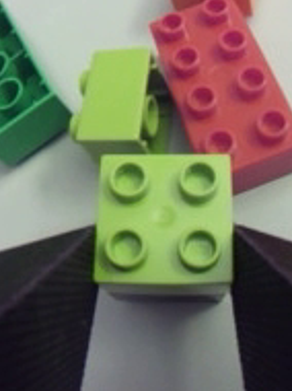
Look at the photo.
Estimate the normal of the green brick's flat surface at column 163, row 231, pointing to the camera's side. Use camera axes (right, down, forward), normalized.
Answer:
(-0.07, -0.28, -0.96)
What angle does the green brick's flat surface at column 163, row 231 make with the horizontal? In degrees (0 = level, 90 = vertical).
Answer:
12°
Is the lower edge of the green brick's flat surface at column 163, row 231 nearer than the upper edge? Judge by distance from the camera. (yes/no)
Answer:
yes
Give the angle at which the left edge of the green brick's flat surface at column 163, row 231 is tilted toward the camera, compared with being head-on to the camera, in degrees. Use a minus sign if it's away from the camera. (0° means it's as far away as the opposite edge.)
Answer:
-2
